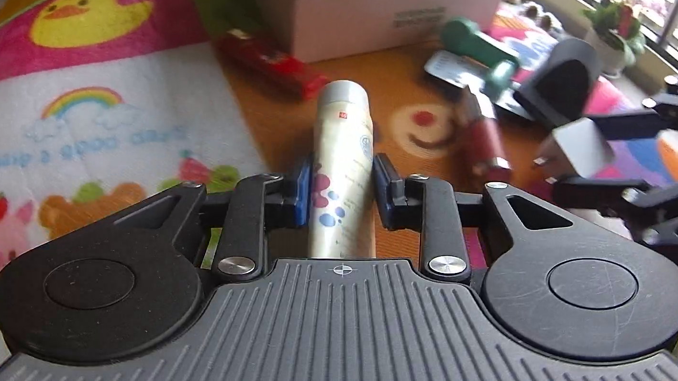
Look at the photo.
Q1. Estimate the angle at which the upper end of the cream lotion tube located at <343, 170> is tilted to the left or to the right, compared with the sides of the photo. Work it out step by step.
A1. Ends: upper <344, 80>; lower <342, 259>
Result: Right by 1°

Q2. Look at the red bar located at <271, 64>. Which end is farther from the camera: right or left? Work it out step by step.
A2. Ends: right <322, 92>; left <220, 35>
Axis, left to right (right, down, forward): x=0.80, y=0.52, z=-0.29
Result: Left

